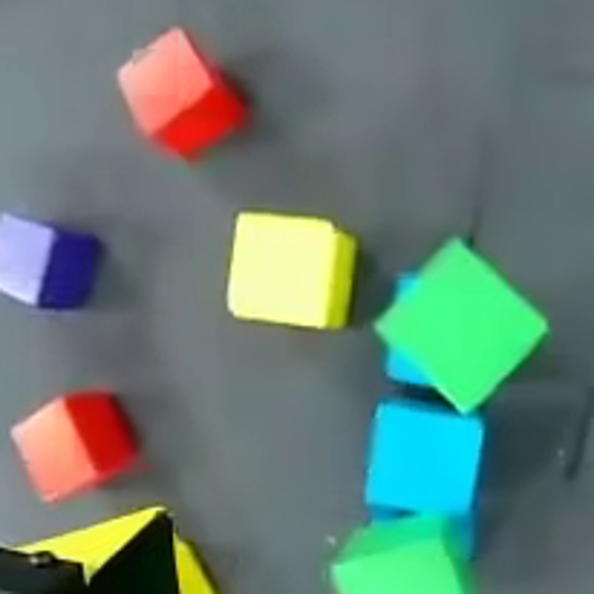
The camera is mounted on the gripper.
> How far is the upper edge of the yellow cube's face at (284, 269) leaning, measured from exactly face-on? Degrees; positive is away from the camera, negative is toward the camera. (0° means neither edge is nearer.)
5
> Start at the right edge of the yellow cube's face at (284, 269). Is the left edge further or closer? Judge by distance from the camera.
further
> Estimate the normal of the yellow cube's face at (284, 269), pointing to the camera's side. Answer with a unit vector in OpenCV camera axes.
(-0.29, -0.03, -0.96)
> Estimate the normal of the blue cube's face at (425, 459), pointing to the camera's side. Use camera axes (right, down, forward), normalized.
(-0.33, -0.06, -0.94)
